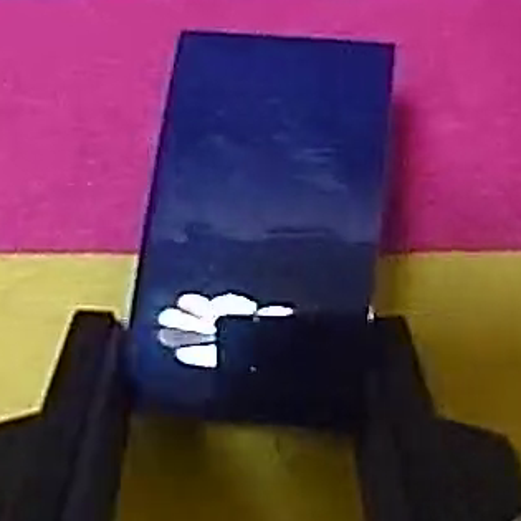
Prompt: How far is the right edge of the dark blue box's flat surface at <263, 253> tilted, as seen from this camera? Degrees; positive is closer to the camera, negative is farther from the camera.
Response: 1

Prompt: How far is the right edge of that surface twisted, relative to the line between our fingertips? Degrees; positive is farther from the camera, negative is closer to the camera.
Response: -3

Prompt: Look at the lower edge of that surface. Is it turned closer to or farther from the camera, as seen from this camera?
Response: closer

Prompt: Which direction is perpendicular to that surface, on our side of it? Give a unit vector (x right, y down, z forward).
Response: [-0.03, -0.18, -0.98]

